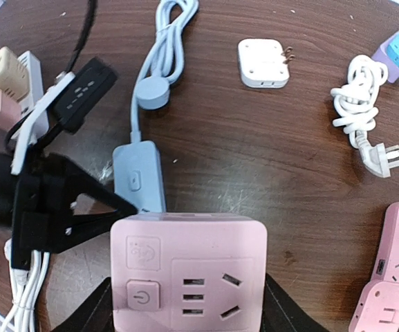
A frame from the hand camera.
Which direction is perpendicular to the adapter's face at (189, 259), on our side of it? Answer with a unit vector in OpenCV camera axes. [0.05, -0.14, -0.99]
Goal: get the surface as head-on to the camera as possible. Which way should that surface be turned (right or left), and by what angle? turn it left by 1 degree
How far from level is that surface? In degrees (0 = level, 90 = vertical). 9 degrees
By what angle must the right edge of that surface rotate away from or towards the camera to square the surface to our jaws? turn it away from the camera by 1 degree
